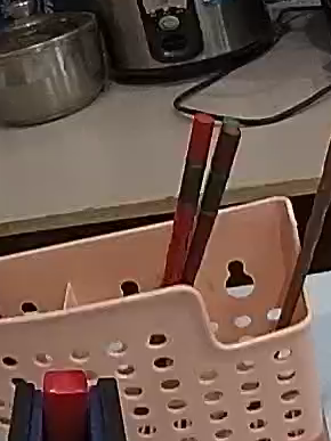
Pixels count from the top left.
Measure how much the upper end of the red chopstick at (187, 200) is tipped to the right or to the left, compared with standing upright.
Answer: Right by 24 deg.
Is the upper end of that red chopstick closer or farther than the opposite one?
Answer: Closer.
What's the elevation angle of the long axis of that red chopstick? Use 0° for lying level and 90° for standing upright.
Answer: 66 deg.
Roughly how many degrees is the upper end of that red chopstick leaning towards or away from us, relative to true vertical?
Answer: Towards by 4 deg.
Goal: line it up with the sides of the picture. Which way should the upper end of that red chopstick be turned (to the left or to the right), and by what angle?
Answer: Turn it left by 12 deg.
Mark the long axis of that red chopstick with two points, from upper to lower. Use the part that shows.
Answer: (205, 114) and (168, 285)
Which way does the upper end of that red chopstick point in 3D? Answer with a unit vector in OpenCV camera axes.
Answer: (0.18, -0.85, -0.49)
